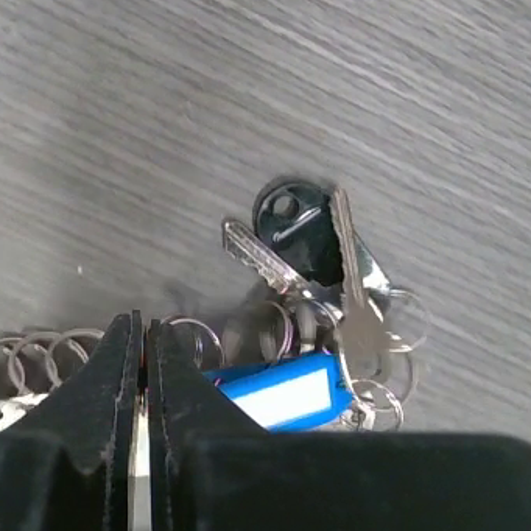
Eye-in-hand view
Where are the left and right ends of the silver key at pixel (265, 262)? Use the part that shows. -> (220, 225) and (311, 300)
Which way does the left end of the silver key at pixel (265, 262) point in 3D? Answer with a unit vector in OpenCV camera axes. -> (-0.74, -0.61, -0.30)
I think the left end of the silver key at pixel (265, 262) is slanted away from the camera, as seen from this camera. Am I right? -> no
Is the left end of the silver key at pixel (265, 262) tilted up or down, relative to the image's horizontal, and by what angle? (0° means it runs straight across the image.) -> up by 39°
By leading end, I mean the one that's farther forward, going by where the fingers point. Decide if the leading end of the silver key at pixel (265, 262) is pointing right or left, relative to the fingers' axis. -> left
